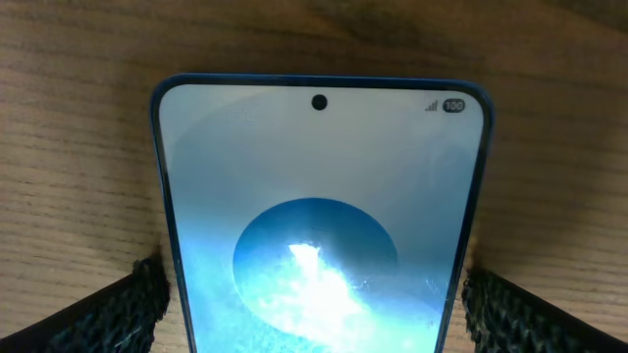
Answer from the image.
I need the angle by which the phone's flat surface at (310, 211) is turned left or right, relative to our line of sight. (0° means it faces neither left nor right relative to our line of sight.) 2° left
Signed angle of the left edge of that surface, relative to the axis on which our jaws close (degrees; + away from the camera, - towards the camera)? 0
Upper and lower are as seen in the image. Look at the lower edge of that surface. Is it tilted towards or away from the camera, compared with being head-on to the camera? Away
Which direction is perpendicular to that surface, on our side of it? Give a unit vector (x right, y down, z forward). (-0.01, 0.33, -0.94)
